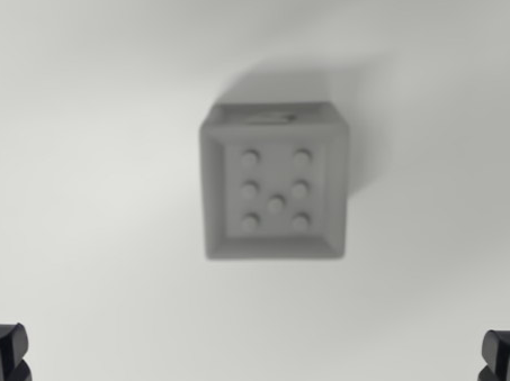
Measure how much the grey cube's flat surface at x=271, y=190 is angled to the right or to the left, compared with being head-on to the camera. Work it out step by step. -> Normal (right, down, forward): [0.00, 0.32, -0.95]
Result: to the right by 2°
